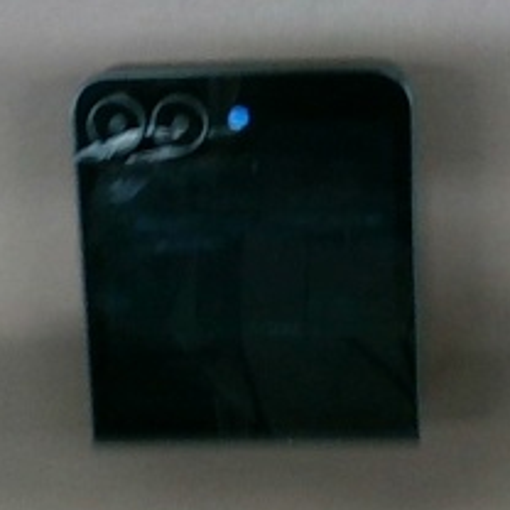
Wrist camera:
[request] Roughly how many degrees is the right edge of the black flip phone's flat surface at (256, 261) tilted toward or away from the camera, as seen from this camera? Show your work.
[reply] Normal (right, down, forward): x=-0.08, y=0.31, z=-0.95
Result: Toward the camera by 5 deg.
